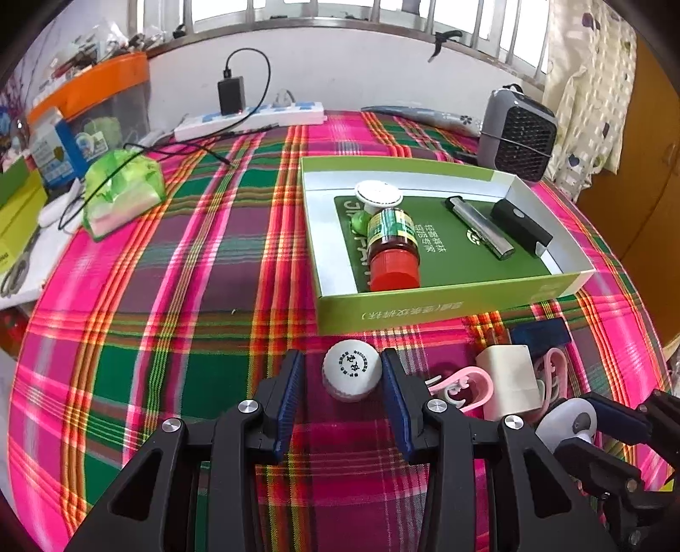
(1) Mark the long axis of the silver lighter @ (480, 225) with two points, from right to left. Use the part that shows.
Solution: (510, 256) and (448, 196)
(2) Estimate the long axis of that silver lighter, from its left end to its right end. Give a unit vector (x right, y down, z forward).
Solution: (0.44, 0.71, -0.55)
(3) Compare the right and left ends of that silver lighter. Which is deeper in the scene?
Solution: The left end.
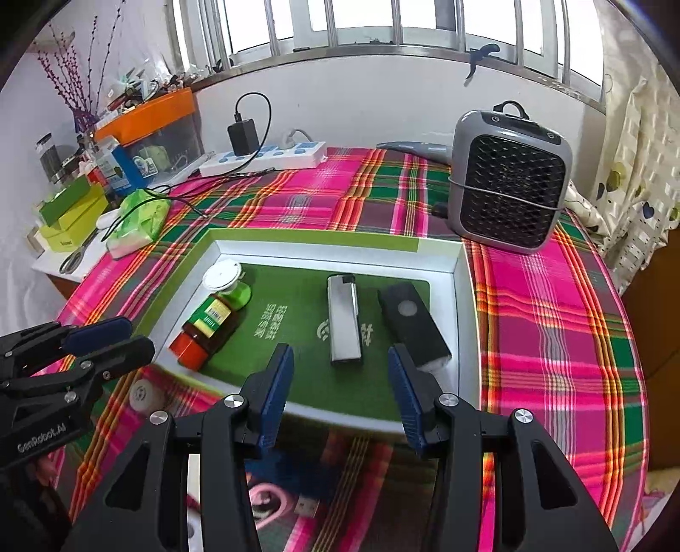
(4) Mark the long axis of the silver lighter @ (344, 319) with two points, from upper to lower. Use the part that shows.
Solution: (341, 274) and (347, 364)
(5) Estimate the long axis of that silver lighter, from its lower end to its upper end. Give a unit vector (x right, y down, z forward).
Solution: (-0.05, -0.73, 0.69)
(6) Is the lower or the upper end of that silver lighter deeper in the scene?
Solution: The upper end.
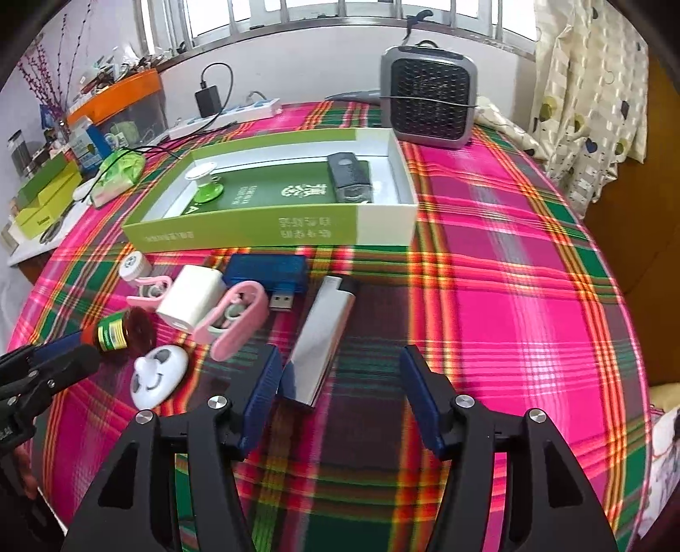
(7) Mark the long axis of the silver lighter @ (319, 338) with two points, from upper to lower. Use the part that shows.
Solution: (344, 274) and (294, 401)
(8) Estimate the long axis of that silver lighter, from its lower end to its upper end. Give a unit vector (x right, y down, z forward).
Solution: (0.31, -0.77, 0.55)
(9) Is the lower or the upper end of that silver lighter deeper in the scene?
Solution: The upper end.
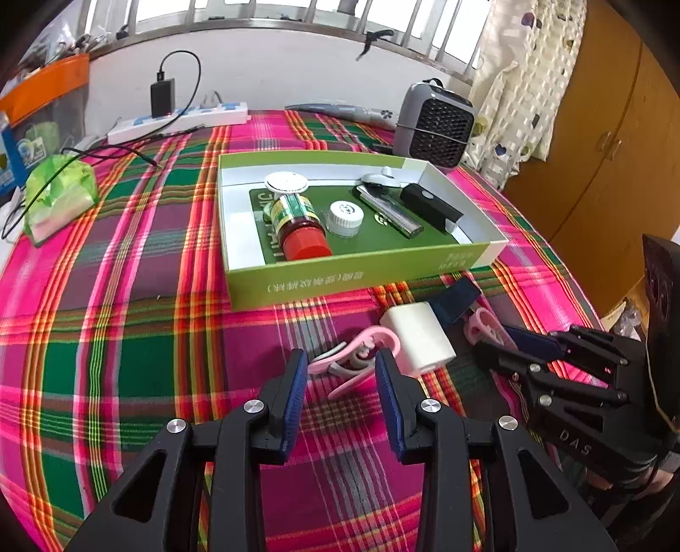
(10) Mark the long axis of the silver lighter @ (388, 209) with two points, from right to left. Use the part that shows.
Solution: (417, 235) and (357, 184)
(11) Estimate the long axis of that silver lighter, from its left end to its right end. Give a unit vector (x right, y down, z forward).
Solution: (0.58, 0.69, -0.43)
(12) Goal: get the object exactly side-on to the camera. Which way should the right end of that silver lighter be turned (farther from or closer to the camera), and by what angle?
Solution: Turn it farther from the camera by 29°.
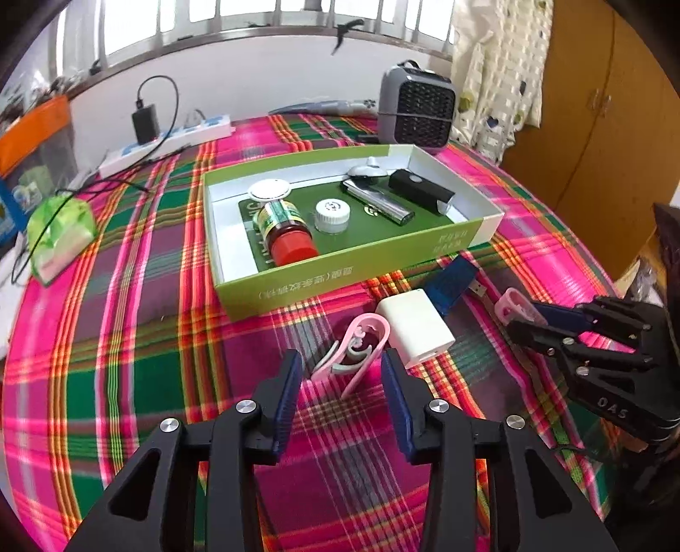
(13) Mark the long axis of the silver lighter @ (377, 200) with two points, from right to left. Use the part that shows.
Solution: (410, 221) and (343, 180)
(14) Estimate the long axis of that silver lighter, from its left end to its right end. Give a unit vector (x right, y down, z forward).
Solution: (0.68, 0.59, -0.44)
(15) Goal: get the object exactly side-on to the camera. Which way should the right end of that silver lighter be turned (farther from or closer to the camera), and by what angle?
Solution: Turn it farther from the camera by 30°.
